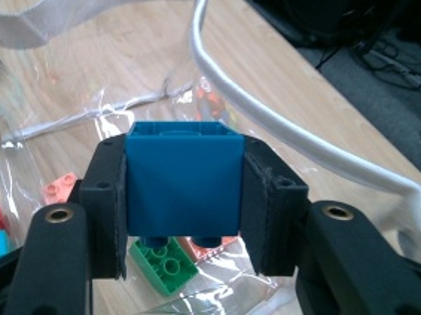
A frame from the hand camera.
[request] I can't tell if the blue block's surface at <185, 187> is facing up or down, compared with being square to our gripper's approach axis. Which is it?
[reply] Up.
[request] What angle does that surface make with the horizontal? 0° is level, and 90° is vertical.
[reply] 41 degrees.
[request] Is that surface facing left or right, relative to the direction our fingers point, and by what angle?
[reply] Left by 1 degree.
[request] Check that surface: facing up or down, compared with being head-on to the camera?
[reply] Down.
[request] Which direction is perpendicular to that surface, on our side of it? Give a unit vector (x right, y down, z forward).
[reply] (0.16, 0.14, -0.98)
